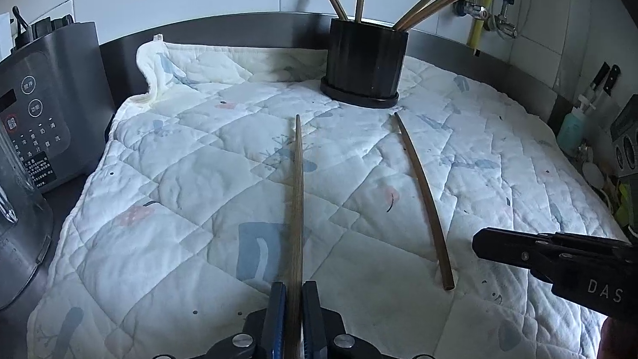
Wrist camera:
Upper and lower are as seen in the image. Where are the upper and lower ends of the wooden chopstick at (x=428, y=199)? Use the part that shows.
(x=395, y=112) and (x=450, y=289)
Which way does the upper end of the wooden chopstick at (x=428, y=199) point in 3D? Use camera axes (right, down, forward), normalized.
x=0.08, y=-0.61, z=0.79
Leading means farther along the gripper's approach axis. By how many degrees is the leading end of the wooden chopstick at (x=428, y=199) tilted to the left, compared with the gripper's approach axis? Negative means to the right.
-10
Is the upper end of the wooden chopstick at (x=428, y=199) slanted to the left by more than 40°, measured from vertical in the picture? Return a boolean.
False
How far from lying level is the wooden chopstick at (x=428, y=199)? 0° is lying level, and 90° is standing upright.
0°.
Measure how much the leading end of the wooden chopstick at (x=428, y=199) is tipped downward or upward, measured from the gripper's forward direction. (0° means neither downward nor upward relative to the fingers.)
Up by 32°.
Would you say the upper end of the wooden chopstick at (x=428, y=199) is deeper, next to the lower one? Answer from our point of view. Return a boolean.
True
